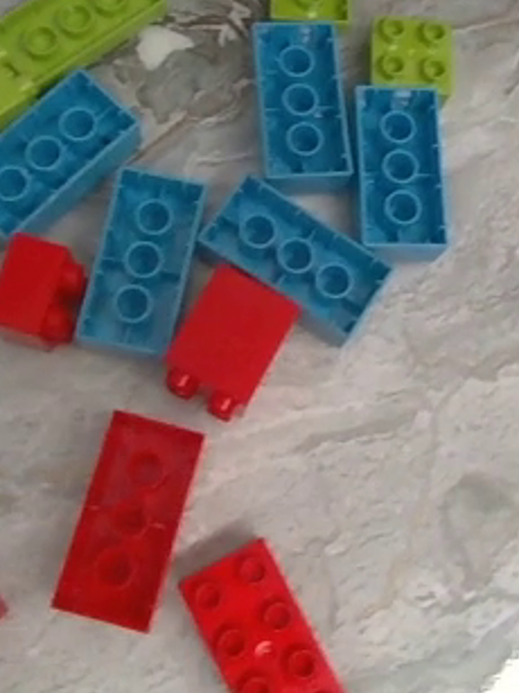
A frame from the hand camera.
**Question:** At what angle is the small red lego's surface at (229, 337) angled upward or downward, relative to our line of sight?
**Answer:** Upward by 12 degrees

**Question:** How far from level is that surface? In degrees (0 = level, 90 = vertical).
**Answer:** 1 degree

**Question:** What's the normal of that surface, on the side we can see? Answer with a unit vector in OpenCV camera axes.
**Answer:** (0.07, -0.19, -0.98)

